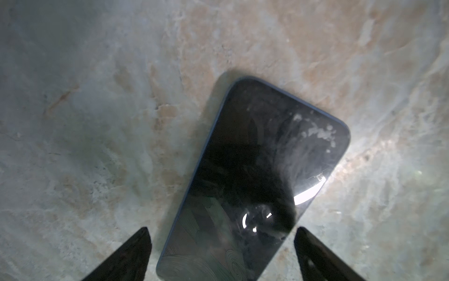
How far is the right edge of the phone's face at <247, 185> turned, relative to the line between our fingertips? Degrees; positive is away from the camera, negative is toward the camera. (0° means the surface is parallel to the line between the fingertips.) -3
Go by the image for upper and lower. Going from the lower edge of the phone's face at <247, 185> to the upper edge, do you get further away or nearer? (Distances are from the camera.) nearer
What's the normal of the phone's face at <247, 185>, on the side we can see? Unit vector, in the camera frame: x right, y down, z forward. x=-0.02, y=0.28, z=-0.96
